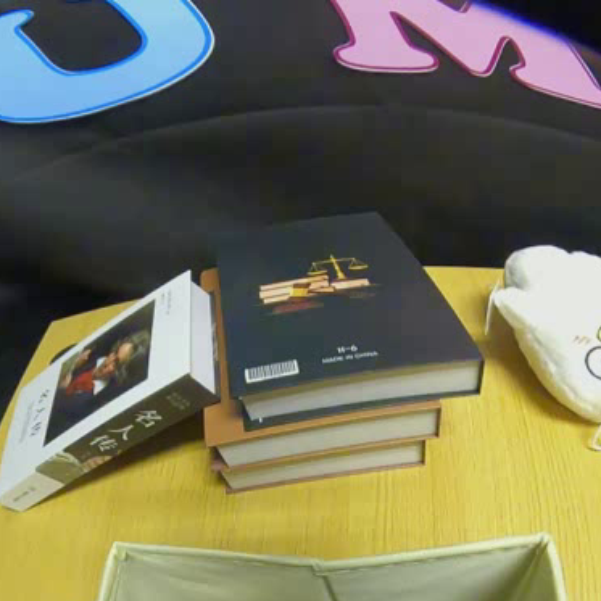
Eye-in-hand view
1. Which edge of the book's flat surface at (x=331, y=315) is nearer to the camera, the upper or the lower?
The lower edge.
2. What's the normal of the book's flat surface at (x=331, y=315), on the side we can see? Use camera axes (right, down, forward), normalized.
[-0.19, -0.80, -0.56]
